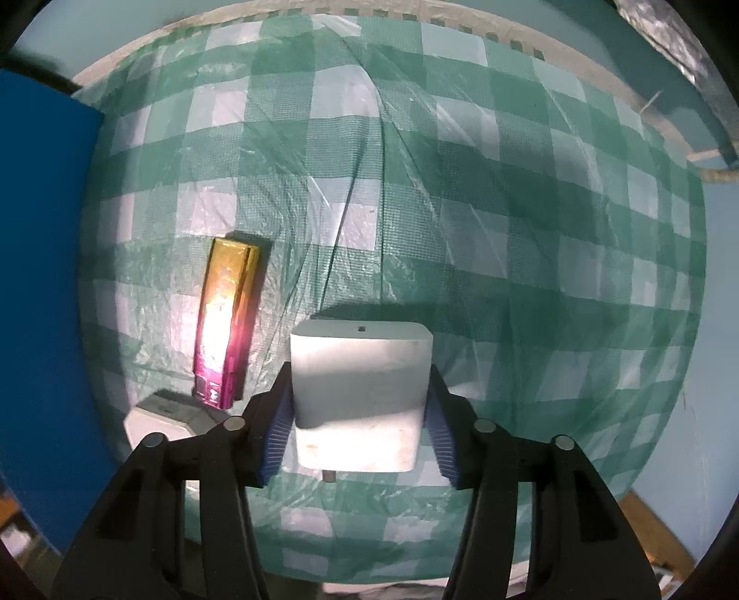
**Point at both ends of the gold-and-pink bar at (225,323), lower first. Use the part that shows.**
(217,408) and (240,239)

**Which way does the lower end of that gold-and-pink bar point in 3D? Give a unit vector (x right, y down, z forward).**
(-0.26, 0.96, 0.14)

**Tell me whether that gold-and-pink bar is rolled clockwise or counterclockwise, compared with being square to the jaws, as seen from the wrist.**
CW

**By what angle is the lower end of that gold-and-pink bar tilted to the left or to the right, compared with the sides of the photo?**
8 degrees left

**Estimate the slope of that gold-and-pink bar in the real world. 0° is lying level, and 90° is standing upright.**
1 degree

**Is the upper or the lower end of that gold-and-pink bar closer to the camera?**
upper

